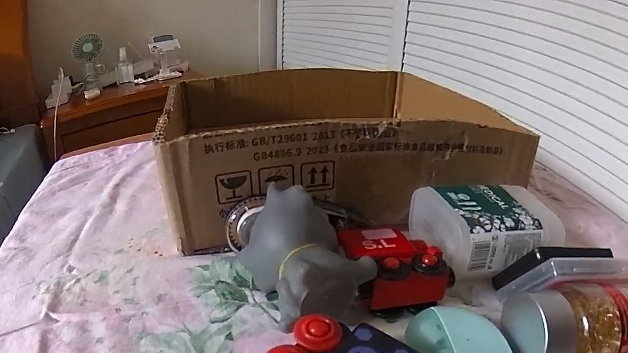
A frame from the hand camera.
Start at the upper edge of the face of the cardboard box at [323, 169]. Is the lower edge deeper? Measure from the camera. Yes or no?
Yes
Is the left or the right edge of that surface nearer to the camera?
The left edge
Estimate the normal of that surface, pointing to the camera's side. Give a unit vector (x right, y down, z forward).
[0.27, 0.38, -0.88]
